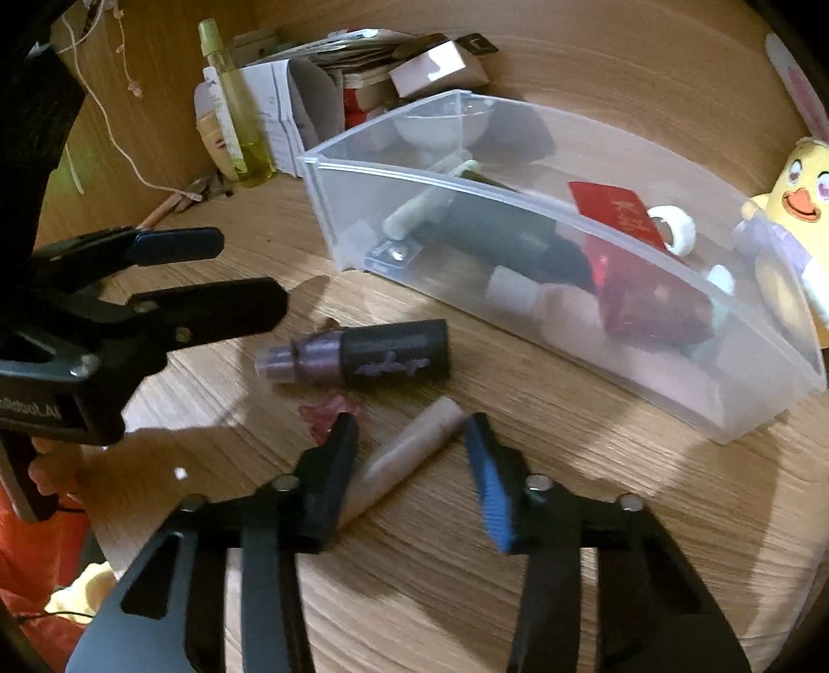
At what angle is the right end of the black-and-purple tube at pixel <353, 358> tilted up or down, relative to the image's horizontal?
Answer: 6° up.
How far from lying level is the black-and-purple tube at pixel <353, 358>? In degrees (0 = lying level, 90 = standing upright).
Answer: 6°.
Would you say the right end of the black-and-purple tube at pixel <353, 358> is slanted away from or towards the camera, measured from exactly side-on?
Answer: Towards.
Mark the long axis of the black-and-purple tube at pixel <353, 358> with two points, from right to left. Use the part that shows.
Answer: <450, 346> and <256, 368>
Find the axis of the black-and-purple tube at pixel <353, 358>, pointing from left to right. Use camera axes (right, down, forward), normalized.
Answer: (0.98, -0.12, -0.15)
